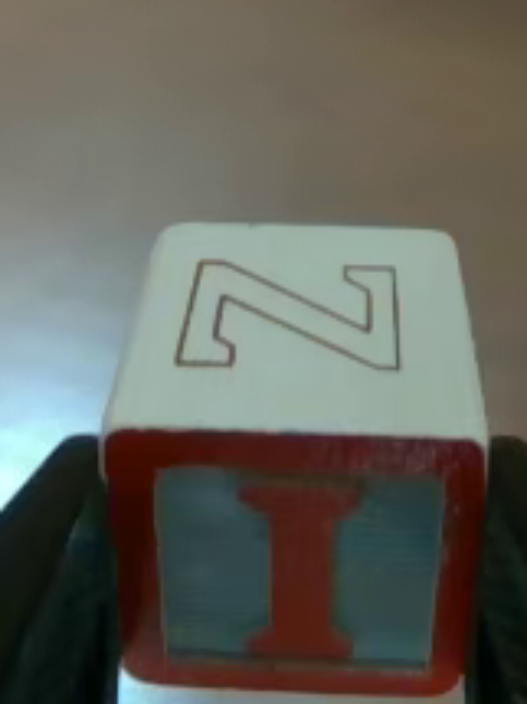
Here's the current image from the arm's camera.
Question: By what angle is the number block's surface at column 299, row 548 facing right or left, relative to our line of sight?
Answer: 3 deg left

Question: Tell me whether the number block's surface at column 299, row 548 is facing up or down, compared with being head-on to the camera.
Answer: down

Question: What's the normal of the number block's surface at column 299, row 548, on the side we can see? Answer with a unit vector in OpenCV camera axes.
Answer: (-0.07, 0.52, -0.85)

